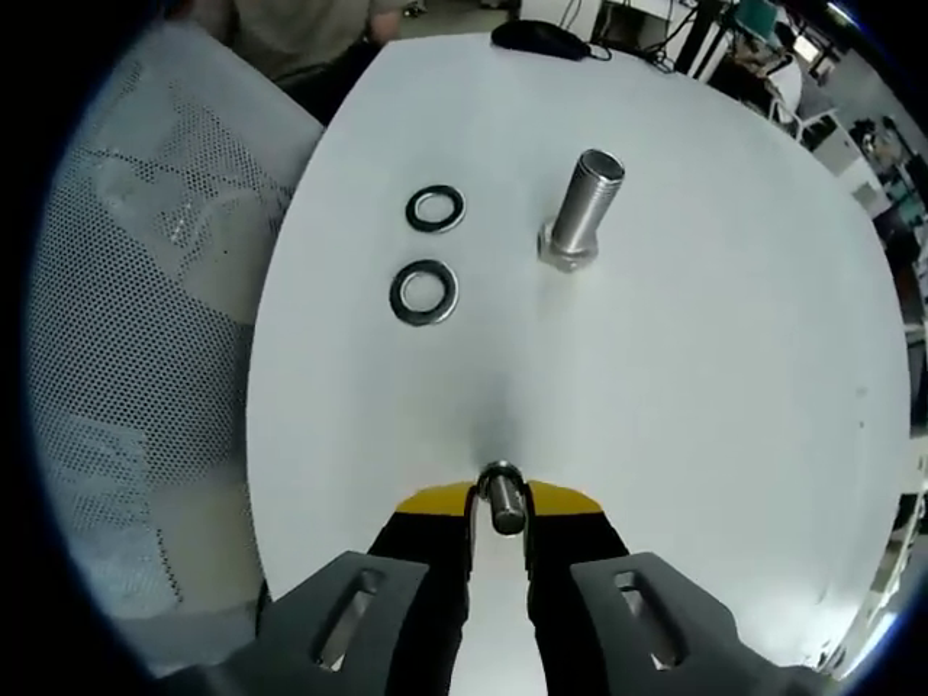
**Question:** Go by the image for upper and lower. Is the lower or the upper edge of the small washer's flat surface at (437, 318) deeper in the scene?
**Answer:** Upper

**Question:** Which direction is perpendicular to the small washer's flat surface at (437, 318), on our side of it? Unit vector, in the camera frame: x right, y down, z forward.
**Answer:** x=-0.07, y=-0.19, z=-0.98

